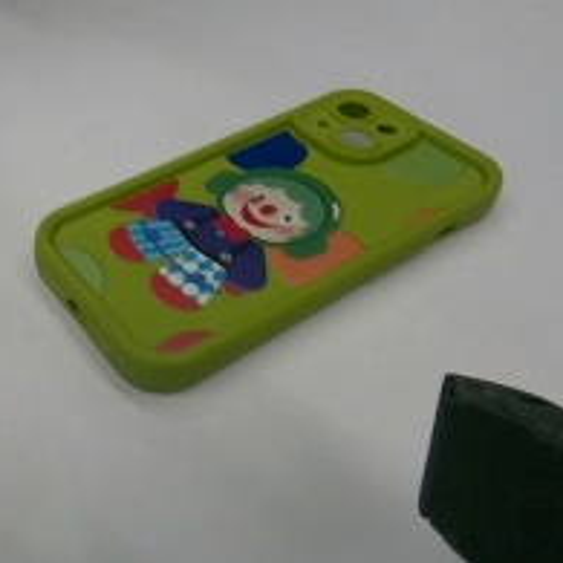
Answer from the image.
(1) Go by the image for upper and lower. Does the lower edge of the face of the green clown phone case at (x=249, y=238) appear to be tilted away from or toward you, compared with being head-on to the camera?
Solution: toward me
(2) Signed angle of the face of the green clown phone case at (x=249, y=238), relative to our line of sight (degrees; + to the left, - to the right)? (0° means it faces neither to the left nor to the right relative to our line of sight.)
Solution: -11
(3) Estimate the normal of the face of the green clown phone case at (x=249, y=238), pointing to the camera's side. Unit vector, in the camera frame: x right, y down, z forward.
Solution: [0.17, -0.68, -0.71]
